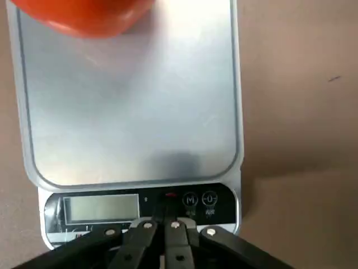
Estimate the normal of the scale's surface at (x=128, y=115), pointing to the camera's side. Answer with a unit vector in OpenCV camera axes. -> [0.06, 0.05, -1.00]
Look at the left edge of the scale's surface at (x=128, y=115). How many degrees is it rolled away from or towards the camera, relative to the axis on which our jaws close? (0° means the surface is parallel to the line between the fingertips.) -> towards by 5°
